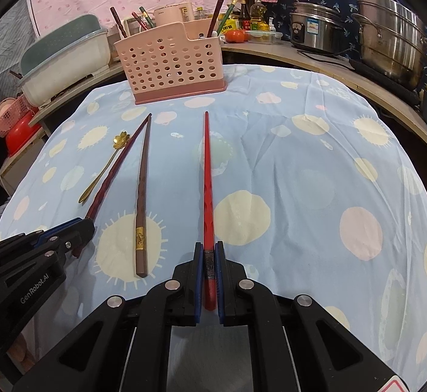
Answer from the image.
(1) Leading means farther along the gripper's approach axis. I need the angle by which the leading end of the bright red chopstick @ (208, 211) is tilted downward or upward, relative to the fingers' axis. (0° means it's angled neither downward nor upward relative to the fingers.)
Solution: Up by 38 deg.
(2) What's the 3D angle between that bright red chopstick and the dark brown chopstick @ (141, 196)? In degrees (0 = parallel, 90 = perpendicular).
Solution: 10 deg.
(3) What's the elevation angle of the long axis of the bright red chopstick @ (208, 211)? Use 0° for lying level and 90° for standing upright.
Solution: 3 deg.
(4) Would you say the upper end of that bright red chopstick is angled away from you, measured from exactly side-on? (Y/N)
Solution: Y
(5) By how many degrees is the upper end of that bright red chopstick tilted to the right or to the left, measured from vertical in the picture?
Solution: Left by 1 deg.
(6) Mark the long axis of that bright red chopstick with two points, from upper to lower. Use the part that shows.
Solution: (206, 111) and (210, 310)
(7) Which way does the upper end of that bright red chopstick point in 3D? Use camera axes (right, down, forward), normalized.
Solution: [-0.03, -0.77, 0.64]
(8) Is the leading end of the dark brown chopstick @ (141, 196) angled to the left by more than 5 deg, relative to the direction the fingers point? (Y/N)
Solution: Y
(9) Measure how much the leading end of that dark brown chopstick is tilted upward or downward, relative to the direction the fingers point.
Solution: Up by 37 deg.
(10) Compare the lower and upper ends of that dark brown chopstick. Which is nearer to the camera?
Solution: Lower.
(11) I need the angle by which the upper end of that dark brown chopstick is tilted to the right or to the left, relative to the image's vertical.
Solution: Right by 3 deg.
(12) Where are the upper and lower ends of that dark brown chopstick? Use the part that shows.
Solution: (150, 116) and (142, 277)
